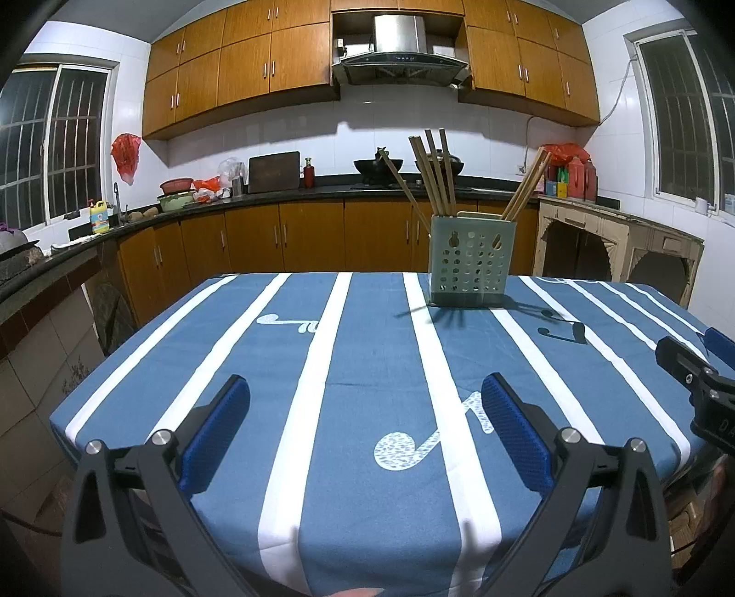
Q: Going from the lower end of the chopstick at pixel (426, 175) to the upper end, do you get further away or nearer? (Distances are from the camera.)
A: Nearer
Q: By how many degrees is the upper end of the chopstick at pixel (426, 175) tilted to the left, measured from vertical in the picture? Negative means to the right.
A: 16
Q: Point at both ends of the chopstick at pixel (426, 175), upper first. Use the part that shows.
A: (414, 135) and (438, 216)
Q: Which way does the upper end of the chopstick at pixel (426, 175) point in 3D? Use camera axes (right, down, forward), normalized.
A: x=-0.35, y=-0.66, z=-0.66
